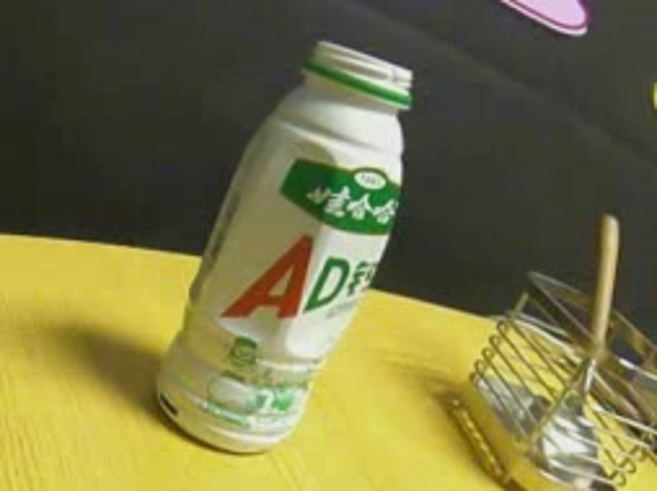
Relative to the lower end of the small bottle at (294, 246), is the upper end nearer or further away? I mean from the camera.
nearer
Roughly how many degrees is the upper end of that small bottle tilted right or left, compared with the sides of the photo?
20° right
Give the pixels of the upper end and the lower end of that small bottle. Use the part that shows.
(357, 51) and (213, 443)
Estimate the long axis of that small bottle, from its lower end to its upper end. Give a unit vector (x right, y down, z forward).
(0.36, -0.92, -0.18)
